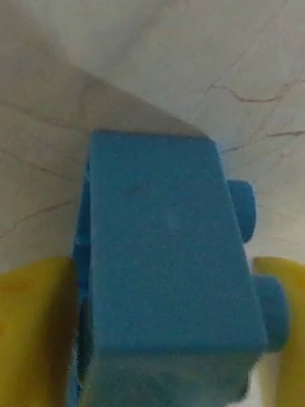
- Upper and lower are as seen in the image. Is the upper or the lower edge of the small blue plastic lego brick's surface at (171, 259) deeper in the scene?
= upper
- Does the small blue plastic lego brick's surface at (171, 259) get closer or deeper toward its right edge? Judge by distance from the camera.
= deeper
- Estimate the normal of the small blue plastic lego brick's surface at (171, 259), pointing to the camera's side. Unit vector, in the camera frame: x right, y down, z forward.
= [0.15, -0.54, -0.83]
